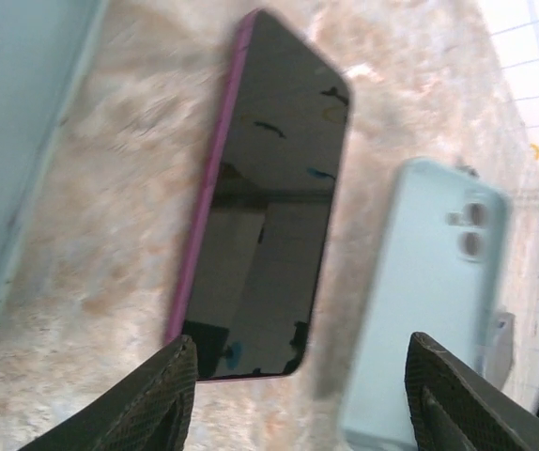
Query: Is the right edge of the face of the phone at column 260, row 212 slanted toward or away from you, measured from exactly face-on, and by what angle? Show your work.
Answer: Normal (right, down, forward): (0.67, 0.04, -0.74)
Result: 41° away from me
